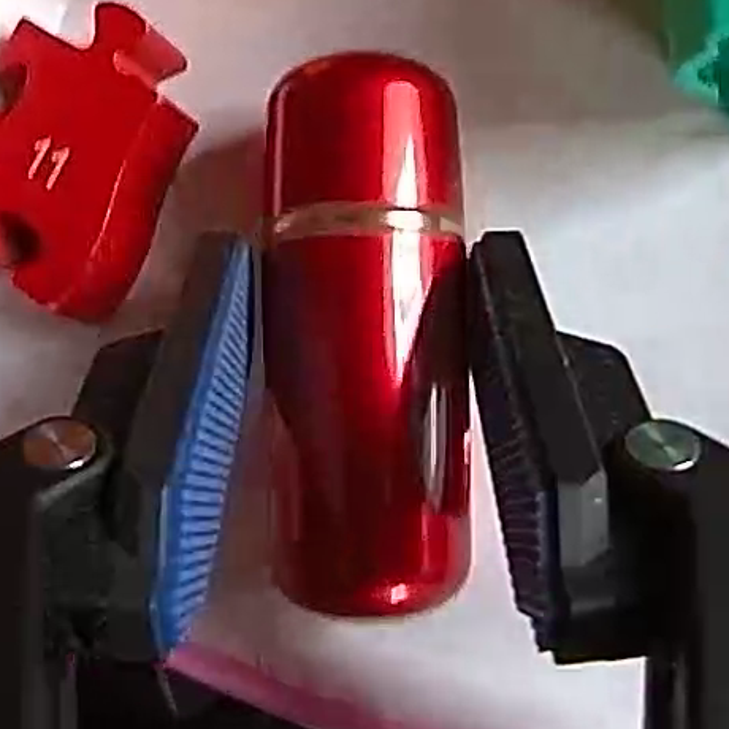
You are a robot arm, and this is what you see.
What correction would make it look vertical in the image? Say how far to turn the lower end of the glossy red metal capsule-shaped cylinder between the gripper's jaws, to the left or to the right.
0°.
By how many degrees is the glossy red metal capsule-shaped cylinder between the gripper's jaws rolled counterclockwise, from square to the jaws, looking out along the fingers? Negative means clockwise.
0
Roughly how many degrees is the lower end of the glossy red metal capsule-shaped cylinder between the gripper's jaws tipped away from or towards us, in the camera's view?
0°.
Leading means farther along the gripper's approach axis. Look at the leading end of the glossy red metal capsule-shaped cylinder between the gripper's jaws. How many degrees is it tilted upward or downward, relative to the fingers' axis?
55° up.
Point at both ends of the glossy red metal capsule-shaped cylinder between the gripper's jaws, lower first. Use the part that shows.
(364, 619) and (365, 51)
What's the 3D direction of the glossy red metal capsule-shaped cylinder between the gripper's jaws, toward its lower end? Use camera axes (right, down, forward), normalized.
[0.00, 1.00, 0.02]
